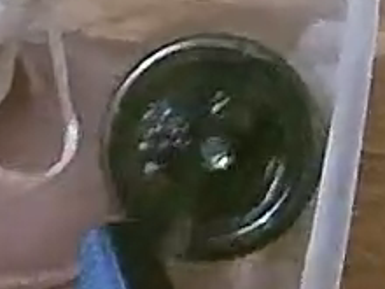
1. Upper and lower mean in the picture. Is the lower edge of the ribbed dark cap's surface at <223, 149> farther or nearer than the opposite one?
farther
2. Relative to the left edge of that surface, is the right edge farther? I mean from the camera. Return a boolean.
false
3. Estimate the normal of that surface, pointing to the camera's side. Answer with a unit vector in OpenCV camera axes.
[-0.17, 0.14, -0.97]
